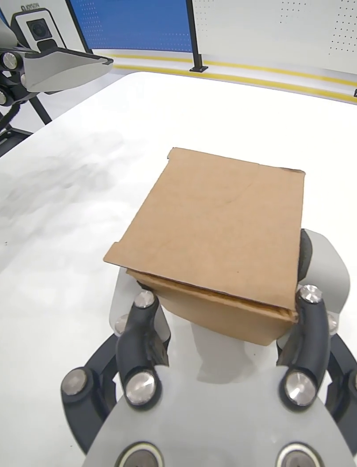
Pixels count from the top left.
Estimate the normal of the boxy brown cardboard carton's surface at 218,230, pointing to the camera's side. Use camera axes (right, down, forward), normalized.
(-0.21, -0.52, -0.83)

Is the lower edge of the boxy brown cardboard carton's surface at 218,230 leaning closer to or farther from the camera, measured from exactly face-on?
Closer

